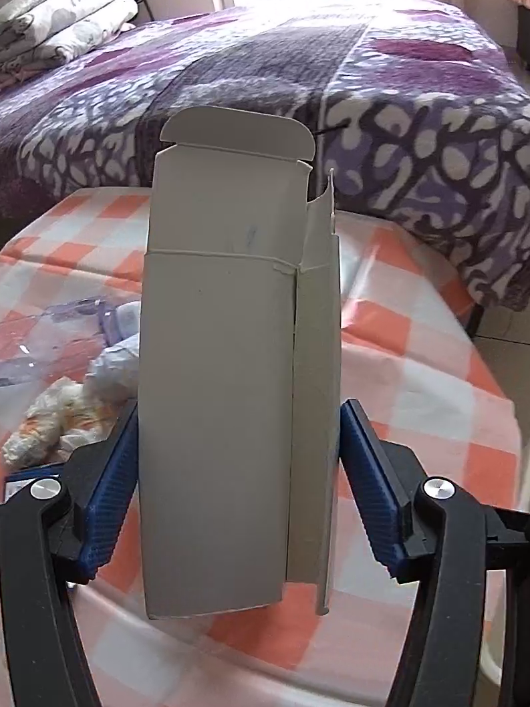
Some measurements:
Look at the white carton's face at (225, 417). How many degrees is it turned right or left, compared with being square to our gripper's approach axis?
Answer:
right by 19 deg
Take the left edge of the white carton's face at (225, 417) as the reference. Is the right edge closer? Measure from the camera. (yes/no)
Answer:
no
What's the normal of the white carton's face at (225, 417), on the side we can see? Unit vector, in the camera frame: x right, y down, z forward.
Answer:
x=0.34, y=-0.09, z=-0.94
